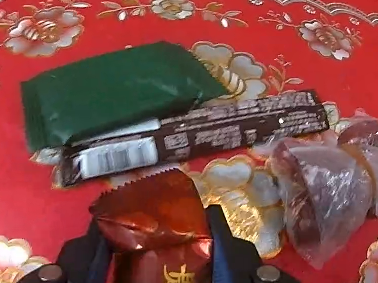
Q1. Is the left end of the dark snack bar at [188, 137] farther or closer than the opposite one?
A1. Closer

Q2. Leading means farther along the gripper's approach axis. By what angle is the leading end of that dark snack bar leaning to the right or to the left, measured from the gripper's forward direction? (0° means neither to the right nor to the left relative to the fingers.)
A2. 74° to the right

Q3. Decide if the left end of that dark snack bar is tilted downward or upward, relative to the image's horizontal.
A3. Downward

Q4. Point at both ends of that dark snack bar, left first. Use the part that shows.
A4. [52, 169] and [324, 104]

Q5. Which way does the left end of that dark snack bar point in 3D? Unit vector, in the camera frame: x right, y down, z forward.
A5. (-0.92, 0.22, -0.32)

